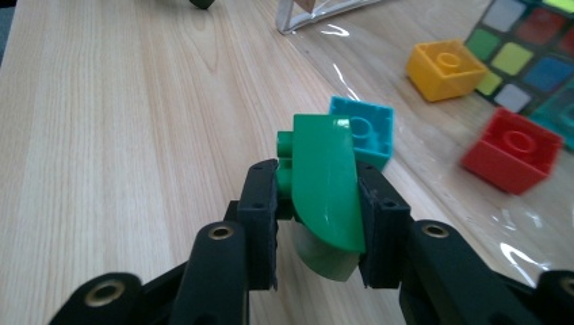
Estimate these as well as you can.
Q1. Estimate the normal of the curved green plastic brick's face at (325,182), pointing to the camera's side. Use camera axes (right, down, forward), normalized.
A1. x=0.05, y=-0.48, z=-0.87

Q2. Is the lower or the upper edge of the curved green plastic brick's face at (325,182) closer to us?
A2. lower

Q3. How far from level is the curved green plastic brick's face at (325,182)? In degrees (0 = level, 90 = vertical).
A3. 5°

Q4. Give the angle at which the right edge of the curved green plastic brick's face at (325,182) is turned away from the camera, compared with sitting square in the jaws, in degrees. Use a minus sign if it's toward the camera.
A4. 2

